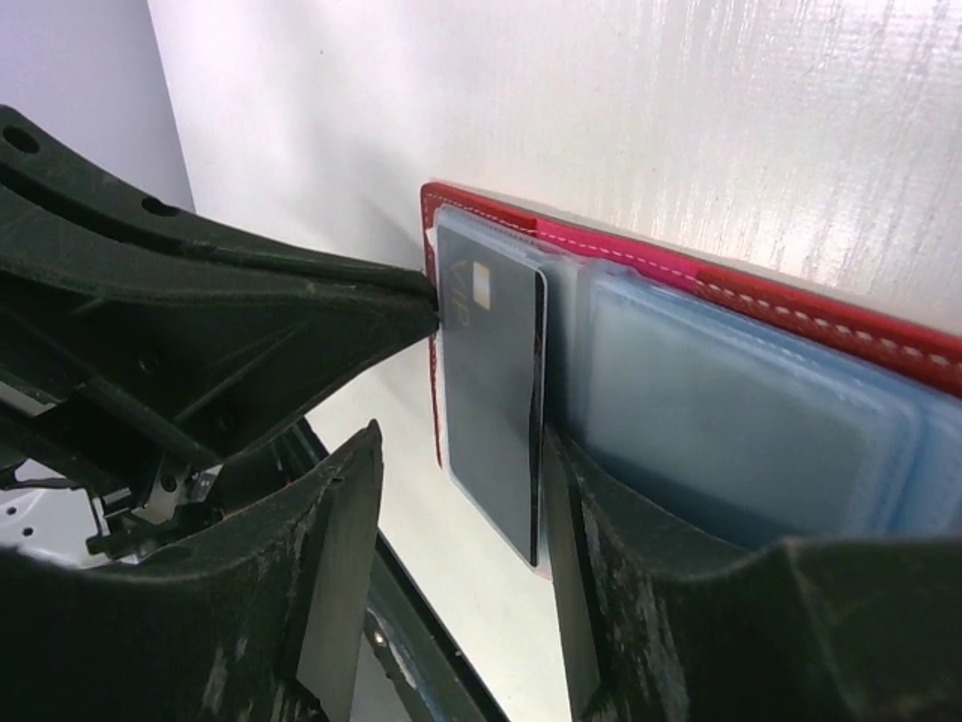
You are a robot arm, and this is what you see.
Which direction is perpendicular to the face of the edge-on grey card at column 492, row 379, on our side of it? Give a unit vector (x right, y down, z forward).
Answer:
[-0.87, 0.25, -0.43]
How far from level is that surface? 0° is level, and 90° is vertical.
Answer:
4°.
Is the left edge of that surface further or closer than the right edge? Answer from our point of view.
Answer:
Further.
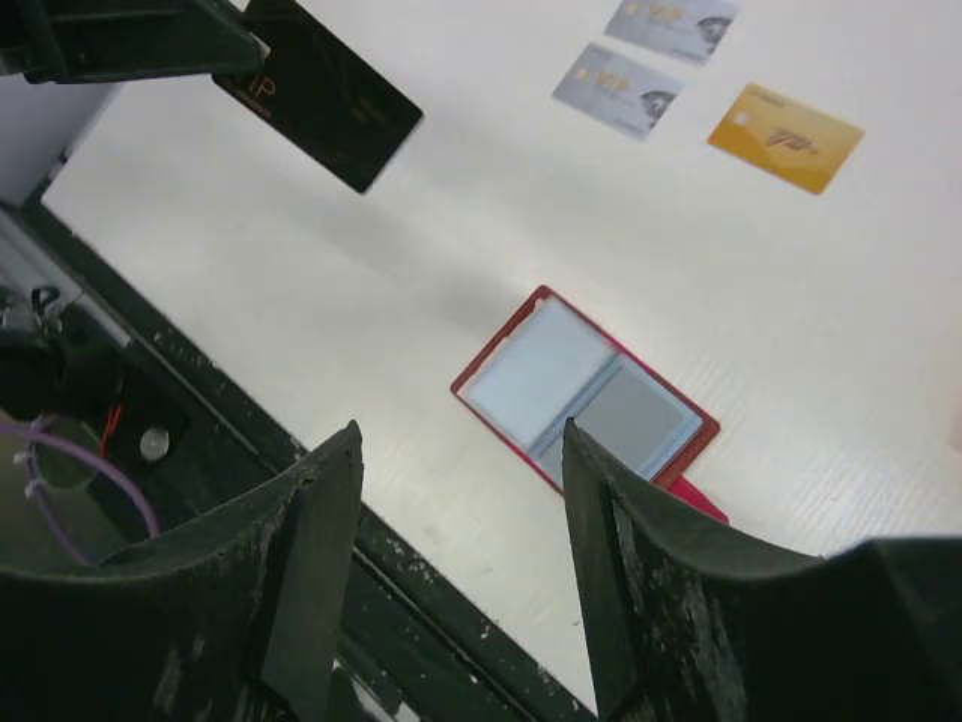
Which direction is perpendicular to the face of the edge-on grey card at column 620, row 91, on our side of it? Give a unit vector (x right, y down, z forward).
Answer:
[-0.29, -0.20, -0.94]
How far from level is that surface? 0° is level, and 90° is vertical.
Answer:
0°.
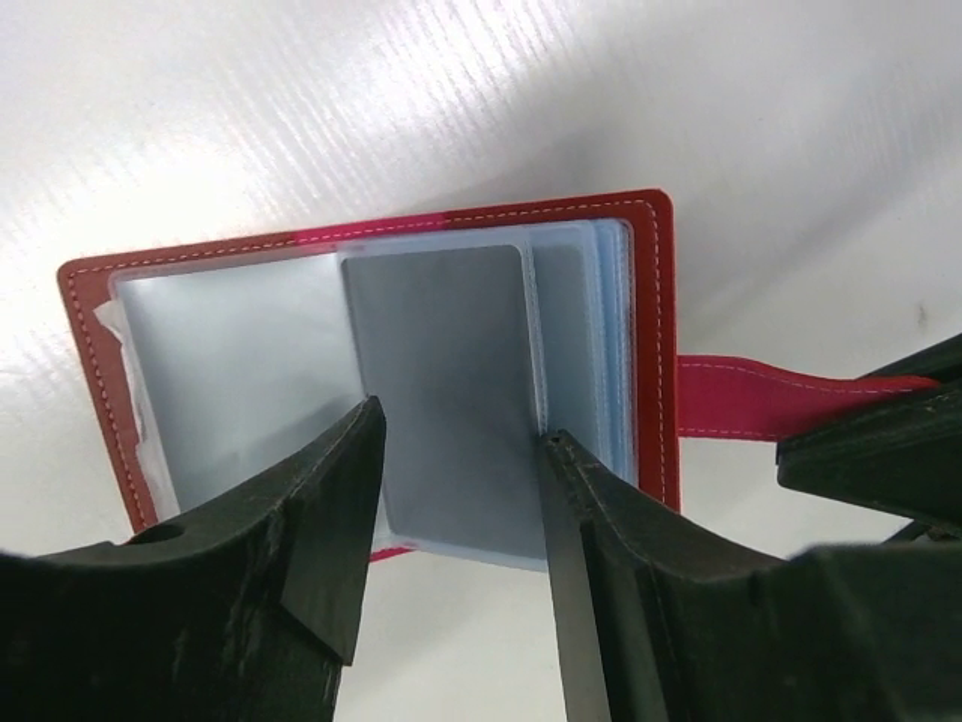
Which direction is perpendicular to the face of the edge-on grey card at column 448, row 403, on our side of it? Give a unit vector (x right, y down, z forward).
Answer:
[-0.44, 0.25, -0.86]
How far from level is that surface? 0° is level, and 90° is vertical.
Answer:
40°.
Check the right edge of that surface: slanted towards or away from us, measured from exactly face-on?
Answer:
Towards us.
